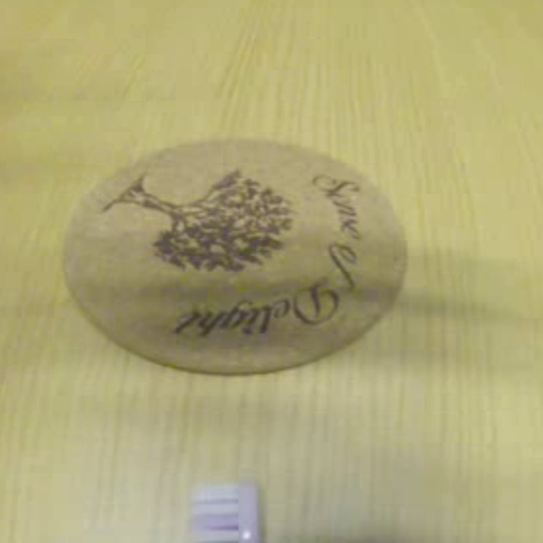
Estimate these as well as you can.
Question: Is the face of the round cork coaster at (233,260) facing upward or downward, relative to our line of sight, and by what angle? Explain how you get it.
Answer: Normal (right, down, forward): (0.03, -0.61, -0.79)
Result: Up by 39°.

